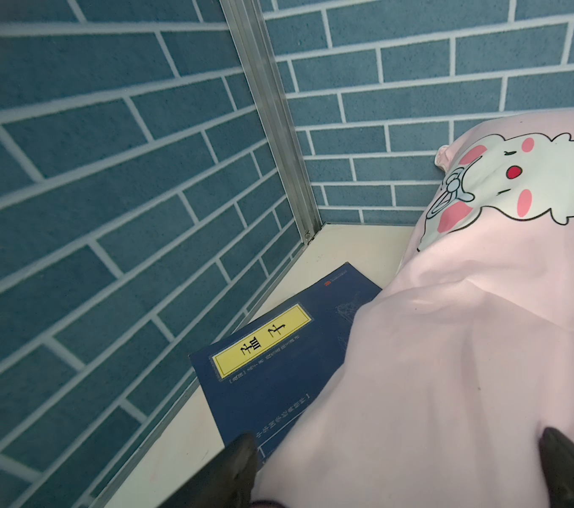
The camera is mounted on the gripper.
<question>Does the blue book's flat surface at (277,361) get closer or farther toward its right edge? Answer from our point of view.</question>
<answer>Closer.</answer>
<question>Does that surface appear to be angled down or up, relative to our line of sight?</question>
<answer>Up.</answer>
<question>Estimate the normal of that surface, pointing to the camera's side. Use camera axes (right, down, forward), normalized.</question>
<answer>(-0.33, -0.80, -0.49)</answer>
